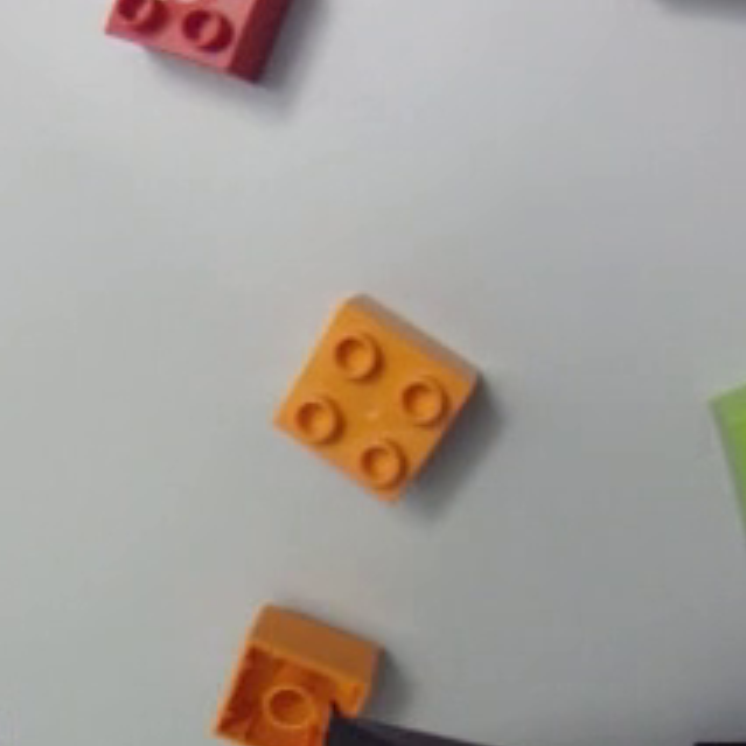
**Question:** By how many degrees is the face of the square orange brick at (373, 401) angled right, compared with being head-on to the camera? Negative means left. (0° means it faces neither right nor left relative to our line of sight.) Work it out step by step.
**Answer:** Normal (right, down, forward): [-0.18, 0.15, -0.97]
Result: -11

